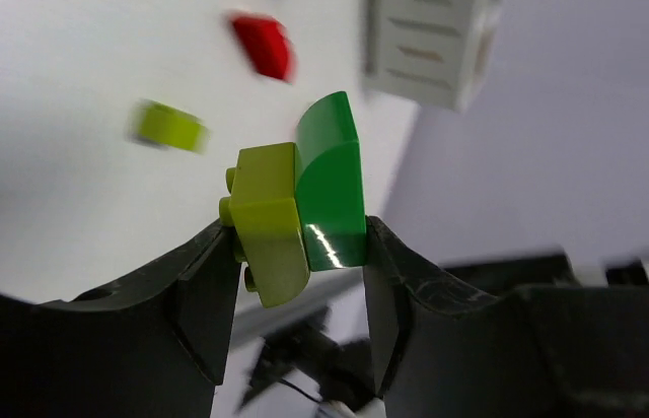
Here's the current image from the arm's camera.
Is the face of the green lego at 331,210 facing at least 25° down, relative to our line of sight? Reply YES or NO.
YES
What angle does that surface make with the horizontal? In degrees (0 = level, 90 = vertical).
55°
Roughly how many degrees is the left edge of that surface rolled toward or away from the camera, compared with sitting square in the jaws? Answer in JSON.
{"direction": "toward", "degrees": 2}
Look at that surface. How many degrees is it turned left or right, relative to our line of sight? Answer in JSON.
{"direction": "right", "degrees": 4}
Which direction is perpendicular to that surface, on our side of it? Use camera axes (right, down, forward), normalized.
[0.05, 0.61, -0.79]
